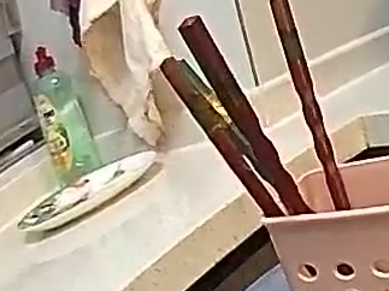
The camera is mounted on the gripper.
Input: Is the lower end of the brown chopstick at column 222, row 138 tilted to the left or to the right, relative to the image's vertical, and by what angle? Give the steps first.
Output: Ends: lower column 279, row 219; upper column 166, row 58
Result: 35 deg right
